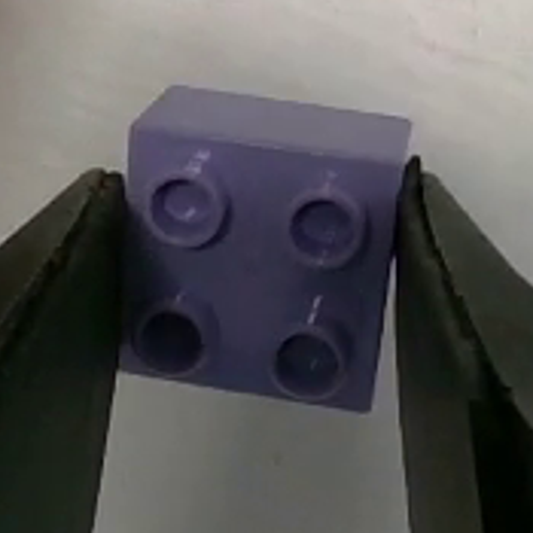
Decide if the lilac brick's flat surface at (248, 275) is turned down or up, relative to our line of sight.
down
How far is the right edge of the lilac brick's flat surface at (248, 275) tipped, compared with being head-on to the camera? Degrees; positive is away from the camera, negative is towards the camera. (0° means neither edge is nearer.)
-7
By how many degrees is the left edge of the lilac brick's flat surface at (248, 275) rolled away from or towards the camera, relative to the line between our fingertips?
3 degrees away
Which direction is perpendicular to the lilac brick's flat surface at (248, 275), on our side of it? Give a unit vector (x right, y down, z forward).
(-0.09, 0.40, -0.91)
